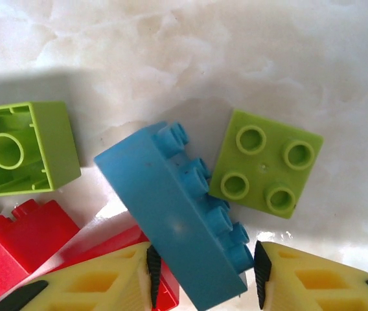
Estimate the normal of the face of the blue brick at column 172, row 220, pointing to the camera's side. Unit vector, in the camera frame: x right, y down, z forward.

(-0.11, 0.21, -0.97)

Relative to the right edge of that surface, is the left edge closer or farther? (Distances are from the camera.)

farther

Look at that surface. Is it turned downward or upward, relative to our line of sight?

down

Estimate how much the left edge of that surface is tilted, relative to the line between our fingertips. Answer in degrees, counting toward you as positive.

-2

